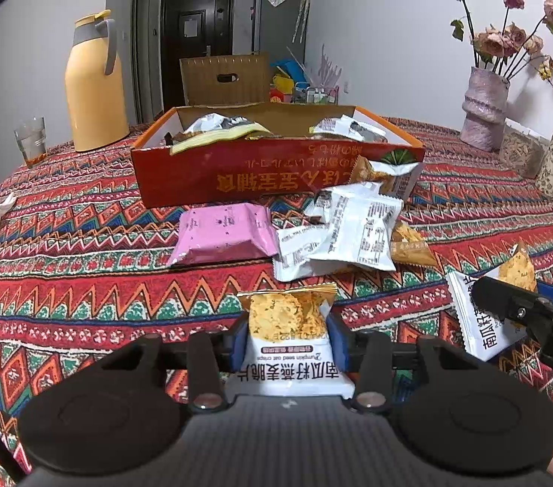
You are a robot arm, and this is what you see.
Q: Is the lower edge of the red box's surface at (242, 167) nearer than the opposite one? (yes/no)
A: No
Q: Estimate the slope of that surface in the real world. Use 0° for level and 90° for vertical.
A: 87 degrees
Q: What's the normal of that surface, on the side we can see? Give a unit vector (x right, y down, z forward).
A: x=0.12, y=0.66, z=-0.74
